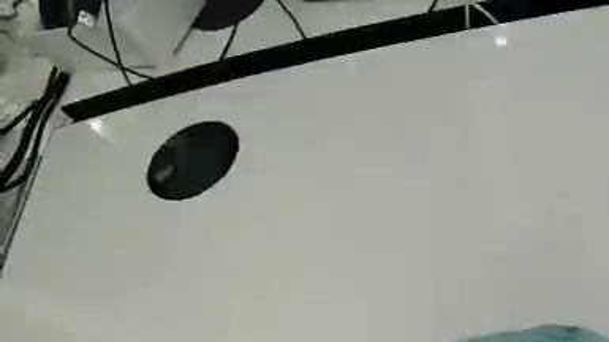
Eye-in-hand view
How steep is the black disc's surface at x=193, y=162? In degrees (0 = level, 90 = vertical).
1°
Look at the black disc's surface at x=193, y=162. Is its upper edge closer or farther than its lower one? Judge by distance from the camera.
farther
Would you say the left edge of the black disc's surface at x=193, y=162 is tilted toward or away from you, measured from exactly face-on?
away from me
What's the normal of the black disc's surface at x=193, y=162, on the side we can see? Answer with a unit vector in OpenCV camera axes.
x=-0.46, y=-0.67, z=-0.57
